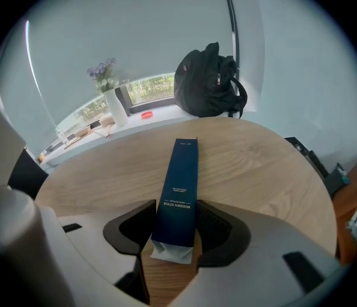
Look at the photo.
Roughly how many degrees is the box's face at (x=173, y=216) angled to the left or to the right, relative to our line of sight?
6 degrees to the left.

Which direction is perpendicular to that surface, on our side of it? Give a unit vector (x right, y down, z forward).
(-0.06, -0.61, -0.79)

